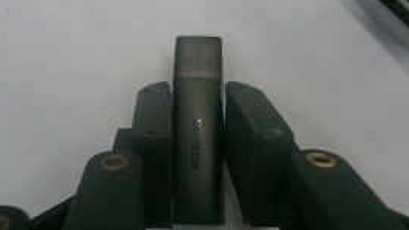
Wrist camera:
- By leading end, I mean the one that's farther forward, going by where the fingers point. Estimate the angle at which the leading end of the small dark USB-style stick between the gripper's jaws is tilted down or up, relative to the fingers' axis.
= up by 58°
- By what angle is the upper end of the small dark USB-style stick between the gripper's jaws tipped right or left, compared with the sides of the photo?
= left by 1°
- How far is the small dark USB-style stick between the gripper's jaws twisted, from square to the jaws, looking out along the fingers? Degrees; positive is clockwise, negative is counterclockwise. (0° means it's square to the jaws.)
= 0
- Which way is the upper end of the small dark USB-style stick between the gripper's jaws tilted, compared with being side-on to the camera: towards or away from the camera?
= away from the camera
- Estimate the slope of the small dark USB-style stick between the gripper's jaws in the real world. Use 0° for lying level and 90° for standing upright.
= 2°
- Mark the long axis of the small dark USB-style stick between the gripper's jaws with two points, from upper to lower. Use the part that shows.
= <196, 37> and <199, 224>
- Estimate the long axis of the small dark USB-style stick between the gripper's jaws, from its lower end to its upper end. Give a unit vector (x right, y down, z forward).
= x=-0.02, y=-0.97, z=0.25
